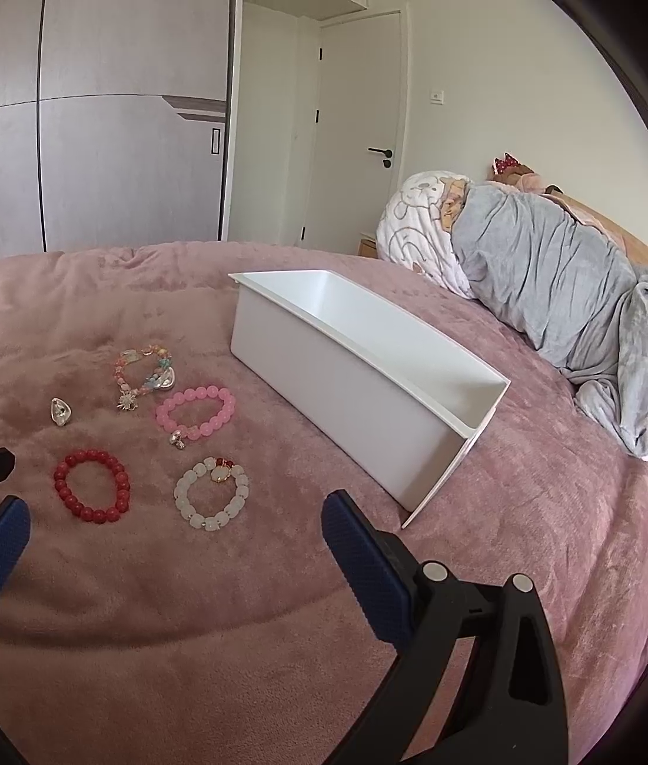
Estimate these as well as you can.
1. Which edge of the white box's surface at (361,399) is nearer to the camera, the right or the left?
Right.
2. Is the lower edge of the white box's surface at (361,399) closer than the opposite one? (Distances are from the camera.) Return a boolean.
False
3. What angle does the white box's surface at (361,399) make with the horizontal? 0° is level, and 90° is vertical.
86 degrees.
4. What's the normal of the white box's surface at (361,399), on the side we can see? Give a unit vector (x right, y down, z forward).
[-0.66, 0.31, -0.69]
